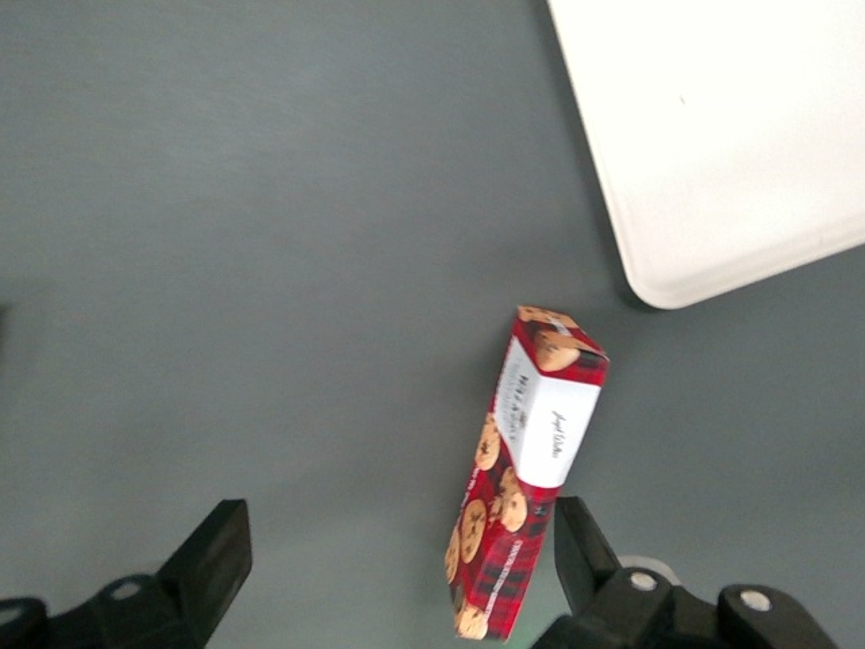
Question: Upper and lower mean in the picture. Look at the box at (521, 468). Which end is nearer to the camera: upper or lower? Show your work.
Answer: Ends: upper (573, 317); lower (462, 637)
Axis, lower to upper (right, down, forward): [0.24, -0.93, -0.28]
Result: Upper

